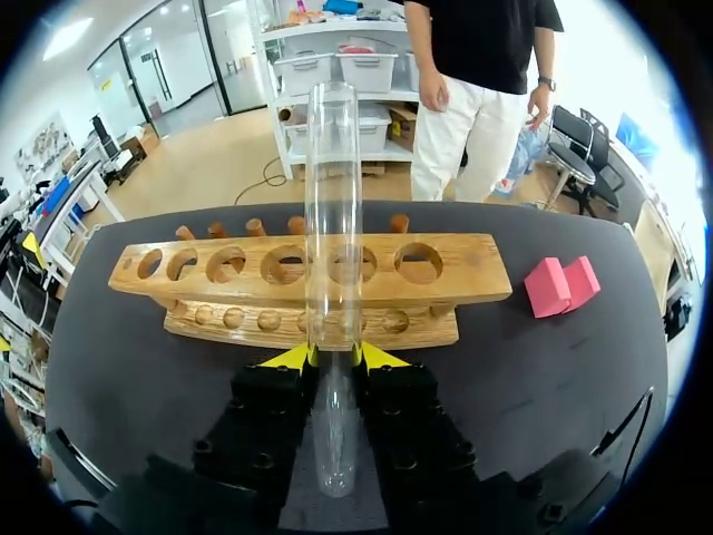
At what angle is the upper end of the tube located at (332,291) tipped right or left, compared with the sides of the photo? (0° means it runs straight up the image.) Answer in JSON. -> {"direction": "left", "degrees": 1}
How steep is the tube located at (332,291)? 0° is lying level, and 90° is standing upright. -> 30 degrees
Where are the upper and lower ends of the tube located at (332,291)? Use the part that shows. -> (333,82) and (337,496)
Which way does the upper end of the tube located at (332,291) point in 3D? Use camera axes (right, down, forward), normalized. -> (-0.01, -1.00, 0.04)
